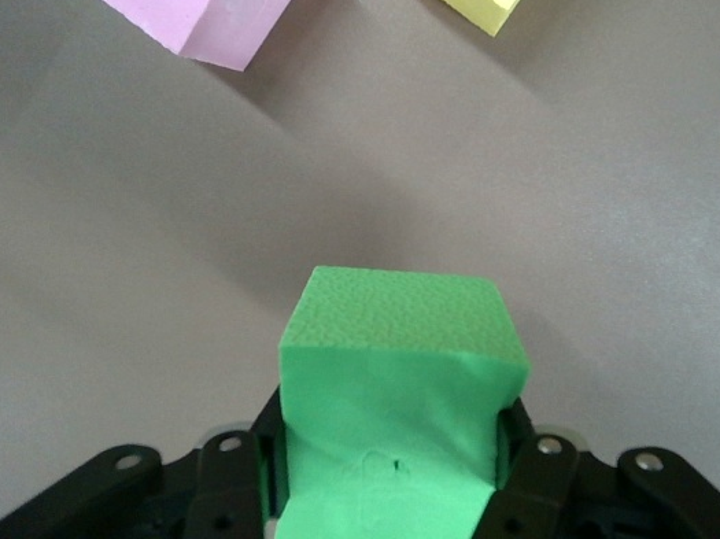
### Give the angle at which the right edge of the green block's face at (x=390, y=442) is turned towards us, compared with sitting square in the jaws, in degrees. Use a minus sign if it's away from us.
-3

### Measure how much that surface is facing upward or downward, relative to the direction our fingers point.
Downward by 6°.

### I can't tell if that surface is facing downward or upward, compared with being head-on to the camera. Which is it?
Downward.

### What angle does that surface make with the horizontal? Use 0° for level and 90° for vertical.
6°.

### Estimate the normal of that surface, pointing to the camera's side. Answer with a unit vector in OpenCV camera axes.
x=-0.07, y=0.29, z=-0.95

